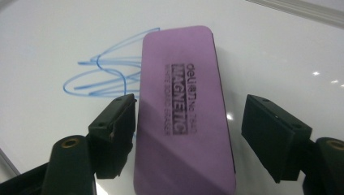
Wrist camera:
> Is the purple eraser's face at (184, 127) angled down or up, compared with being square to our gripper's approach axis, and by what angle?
up by 40 degrees
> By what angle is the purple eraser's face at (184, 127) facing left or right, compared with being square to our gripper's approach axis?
left by 11 degrees
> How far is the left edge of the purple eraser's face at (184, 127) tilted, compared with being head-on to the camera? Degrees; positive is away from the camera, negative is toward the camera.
4
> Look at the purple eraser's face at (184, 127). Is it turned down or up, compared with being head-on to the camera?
up
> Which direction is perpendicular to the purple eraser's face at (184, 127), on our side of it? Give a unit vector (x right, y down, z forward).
x=-0.14, y=-0.38, z=-0.92
